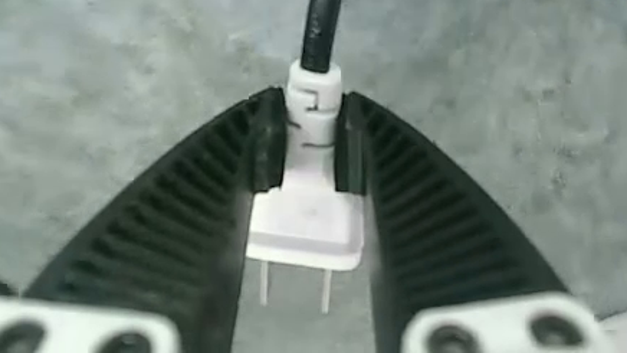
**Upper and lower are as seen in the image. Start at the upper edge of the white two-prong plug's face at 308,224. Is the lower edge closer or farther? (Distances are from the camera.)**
Farther

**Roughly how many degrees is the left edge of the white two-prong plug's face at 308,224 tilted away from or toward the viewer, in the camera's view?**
Away by 8°

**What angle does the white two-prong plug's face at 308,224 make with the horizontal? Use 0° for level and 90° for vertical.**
25°

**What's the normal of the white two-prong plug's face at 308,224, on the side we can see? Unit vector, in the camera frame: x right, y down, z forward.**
x=-0.12, y=0.28, z=-0.95

